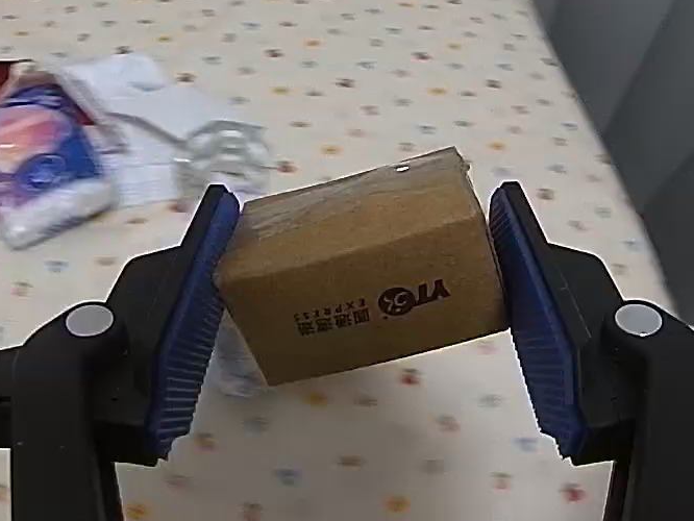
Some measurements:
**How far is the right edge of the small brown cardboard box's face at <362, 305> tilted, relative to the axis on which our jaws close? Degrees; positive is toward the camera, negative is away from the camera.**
1

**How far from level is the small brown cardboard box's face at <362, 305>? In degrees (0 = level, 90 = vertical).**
66 degrees

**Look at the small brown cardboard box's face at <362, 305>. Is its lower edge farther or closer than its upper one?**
Farther

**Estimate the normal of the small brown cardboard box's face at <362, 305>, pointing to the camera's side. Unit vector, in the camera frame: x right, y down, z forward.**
(-0.02, 0.53, -0.85)

